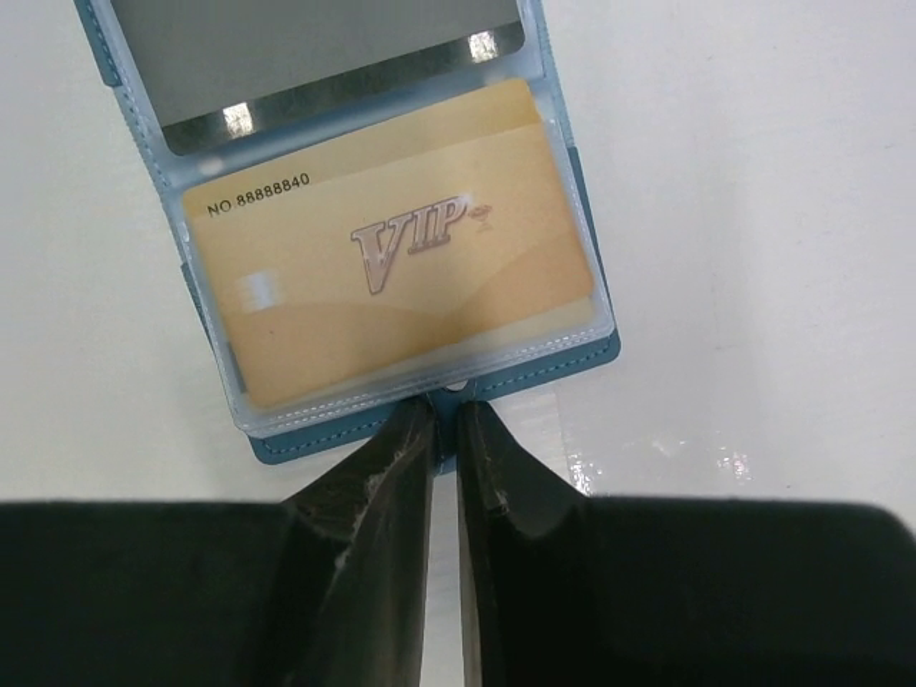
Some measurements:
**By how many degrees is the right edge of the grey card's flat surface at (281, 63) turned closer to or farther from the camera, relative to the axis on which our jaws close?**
4 deg farther.

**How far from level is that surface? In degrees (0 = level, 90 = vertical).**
4 deg.

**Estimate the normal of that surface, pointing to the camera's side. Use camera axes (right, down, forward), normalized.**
[0.07, 0.18, -0.98]

